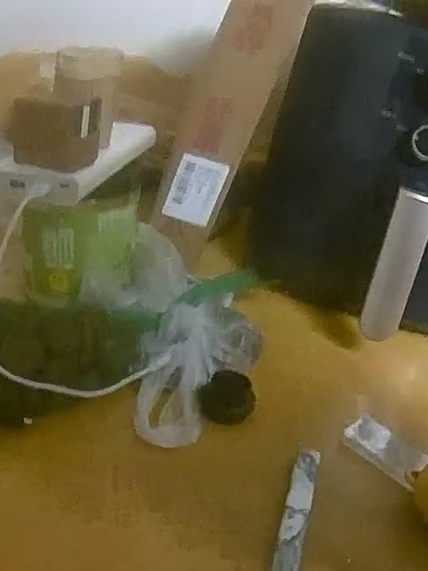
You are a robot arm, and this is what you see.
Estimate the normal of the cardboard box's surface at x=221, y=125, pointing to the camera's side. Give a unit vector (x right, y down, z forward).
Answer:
[-0.06, 0.41, -0.91]
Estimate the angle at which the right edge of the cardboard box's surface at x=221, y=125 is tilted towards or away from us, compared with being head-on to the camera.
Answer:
towards by 3°
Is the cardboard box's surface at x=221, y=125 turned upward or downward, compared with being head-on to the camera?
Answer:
down
